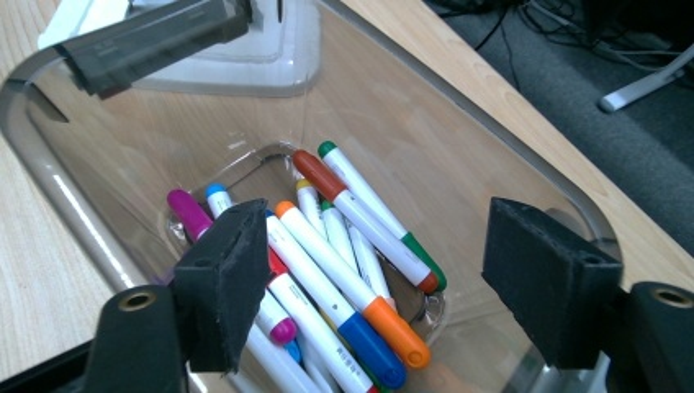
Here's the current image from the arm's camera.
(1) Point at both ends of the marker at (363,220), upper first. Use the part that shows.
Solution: (296,152) and (434,290)
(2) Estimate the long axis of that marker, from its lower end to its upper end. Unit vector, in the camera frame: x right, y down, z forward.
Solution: x=-0.70, y=-0.69, z=0.18
